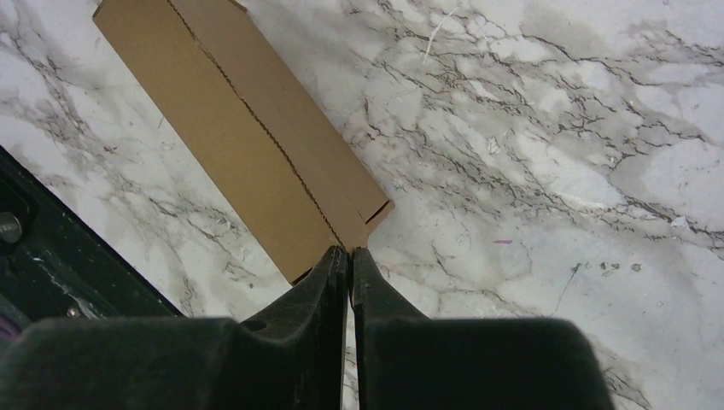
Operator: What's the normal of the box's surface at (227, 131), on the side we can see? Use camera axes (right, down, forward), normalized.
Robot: x=-0.25, y=0.19, z=-0.95
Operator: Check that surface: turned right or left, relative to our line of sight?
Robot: left
